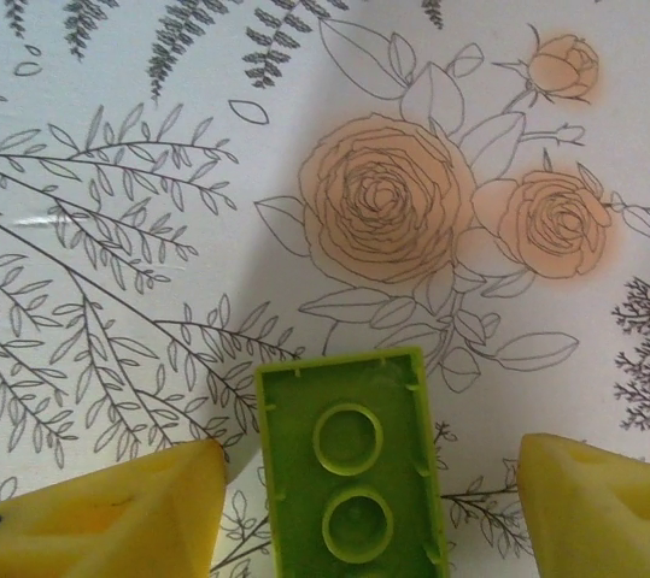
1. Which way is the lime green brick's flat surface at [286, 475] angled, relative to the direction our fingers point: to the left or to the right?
to the right
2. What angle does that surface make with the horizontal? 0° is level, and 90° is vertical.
1 degree
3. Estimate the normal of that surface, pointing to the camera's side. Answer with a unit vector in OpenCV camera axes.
(0.05, -0.08, -1.00)
